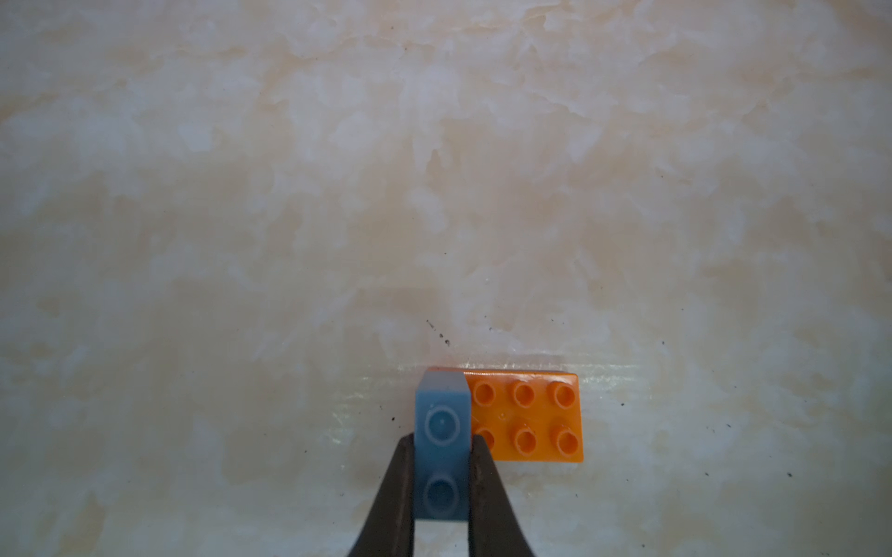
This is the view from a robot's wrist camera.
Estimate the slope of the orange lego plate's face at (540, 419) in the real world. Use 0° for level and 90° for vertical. 3°
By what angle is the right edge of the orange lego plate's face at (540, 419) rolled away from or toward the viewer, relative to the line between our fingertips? 2° toward
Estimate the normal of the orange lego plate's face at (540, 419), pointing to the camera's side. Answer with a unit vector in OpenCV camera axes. (-0.02, -0.20, -0.98)
